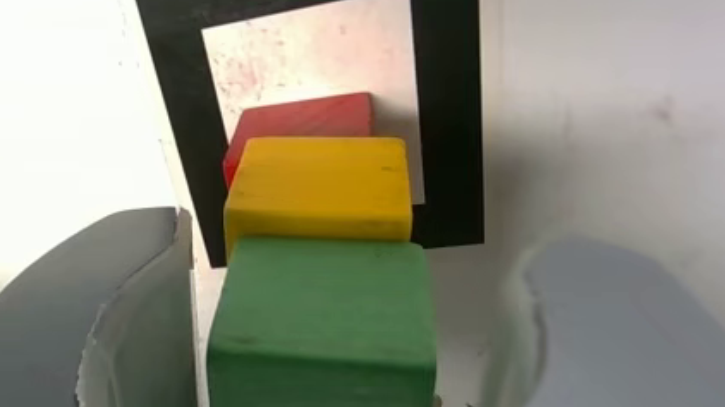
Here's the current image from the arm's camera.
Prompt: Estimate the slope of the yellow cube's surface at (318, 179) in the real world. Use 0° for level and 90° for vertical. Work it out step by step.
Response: Normal (right, down, forward): (0.02, -0.87, -0.50)
Up: (0.00, 0.49, -0.87)
Result: 90 deg

